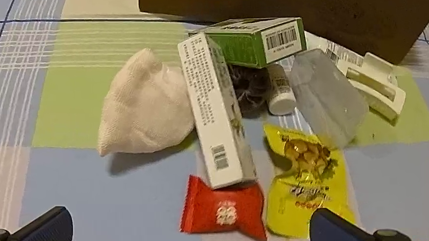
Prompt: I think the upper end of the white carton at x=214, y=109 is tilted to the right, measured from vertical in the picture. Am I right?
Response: no

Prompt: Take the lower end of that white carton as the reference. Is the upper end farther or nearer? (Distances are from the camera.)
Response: farther

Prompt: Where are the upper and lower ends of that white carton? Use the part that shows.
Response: x=196, y=34 and x=232, y=185

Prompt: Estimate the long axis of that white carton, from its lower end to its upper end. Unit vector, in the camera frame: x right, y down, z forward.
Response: (-0.22, -0.94, 0.28)

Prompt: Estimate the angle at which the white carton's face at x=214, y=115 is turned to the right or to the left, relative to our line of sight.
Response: left by 19 deg

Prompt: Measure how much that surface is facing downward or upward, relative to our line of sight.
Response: up by 12 deg

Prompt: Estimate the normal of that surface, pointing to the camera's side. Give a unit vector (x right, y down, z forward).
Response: (-0.32, -0.19, -0.93)

